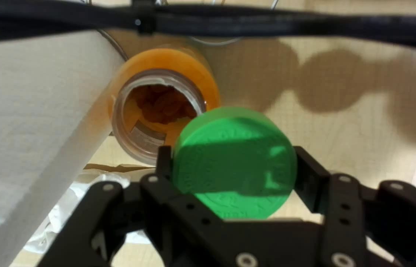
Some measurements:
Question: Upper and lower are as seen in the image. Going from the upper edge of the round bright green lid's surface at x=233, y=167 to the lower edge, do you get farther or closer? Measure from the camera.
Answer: Farther

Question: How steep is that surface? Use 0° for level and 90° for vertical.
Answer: 7 degrees

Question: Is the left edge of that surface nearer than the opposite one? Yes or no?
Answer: Yes

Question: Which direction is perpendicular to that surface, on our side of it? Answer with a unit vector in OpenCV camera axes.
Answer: (0.08, 0.25, -0.97)

